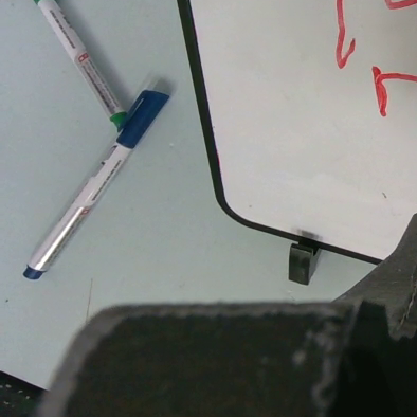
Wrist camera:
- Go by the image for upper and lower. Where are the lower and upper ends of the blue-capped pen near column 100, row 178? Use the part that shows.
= column 30, row 278 and column 159, row 90
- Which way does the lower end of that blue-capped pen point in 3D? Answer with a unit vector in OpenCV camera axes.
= (-0.49, 0.84, 0.25)
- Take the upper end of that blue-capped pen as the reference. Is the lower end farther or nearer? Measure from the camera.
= Farther
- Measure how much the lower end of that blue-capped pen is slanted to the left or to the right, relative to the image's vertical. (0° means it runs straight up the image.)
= 35 degrees to the left
